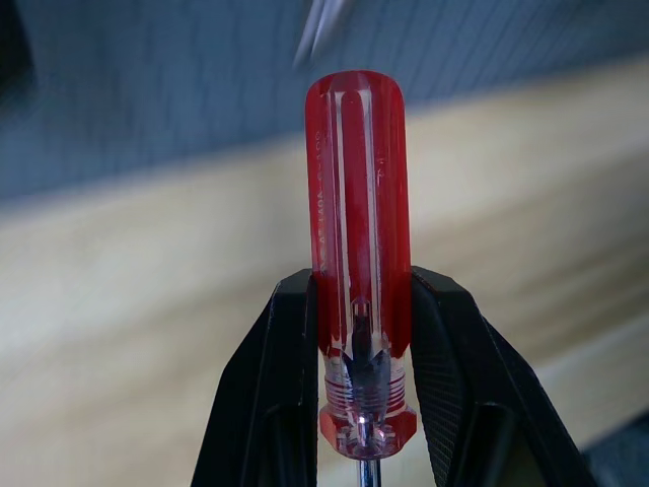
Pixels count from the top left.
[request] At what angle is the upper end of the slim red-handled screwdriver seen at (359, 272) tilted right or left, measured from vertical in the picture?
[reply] left by 2°
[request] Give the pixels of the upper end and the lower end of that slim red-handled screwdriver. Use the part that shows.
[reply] (351, 71) and (367, 486)
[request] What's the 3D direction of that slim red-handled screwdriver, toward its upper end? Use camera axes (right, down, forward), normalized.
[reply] (-0.04, -1.00, -0.07)
